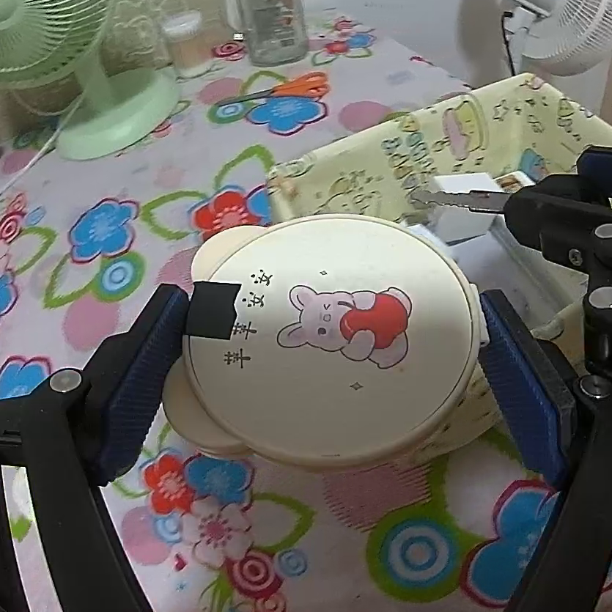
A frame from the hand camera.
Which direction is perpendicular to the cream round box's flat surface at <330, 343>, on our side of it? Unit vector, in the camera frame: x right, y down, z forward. (-0.10, -0.51, -0.85)
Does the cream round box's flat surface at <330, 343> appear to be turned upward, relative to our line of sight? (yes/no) yes
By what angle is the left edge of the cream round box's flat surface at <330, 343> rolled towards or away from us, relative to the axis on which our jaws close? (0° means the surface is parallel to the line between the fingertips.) away by 5 deg
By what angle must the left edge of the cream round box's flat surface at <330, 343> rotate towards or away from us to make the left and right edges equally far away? turn it towards us by 4 deg
